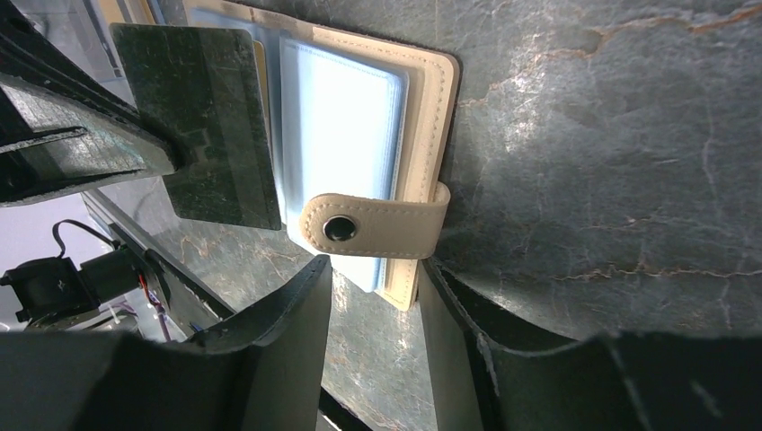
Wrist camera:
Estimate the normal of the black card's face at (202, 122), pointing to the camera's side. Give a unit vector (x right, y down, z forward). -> (-0.14, 0.55, -0.82)
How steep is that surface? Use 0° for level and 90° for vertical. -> 34 deg
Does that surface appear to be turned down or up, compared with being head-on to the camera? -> Down
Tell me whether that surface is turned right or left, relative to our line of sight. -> Left
